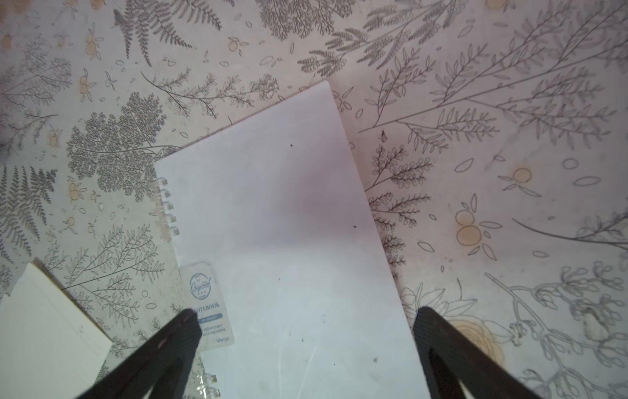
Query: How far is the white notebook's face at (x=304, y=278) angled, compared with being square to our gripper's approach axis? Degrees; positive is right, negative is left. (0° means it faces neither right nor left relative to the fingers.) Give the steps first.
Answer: Normal (right, down, forward): (-0.22, -0.01, -0.98)
Fingers: (-0.03, -0.46, 0.89)
Result: -16
